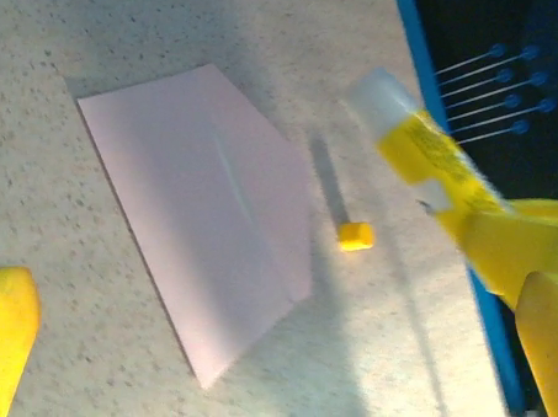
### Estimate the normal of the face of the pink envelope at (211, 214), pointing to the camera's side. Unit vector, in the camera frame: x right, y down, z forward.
x=0.68, y=-0.15, z=-0.72

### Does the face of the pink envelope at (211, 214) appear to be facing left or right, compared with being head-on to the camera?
right

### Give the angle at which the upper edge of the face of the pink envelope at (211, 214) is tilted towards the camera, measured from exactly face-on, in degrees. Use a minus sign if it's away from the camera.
-10

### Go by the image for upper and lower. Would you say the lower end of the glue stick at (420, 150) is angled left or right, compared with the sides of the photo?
right

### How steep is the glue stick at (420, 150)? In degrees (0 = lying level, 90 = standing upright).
18 degrees

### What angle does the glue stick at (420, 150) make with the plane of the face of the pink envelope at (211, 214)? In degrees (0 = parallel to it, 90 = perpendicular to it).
18 degrees

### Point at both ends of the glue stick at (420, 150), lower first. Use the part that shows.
(482, 228) and (362, 78)

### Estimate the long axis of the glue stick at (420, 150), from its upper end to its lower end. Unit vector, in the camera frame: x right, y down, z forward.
x=0.58, y=0.81, z=-0.06

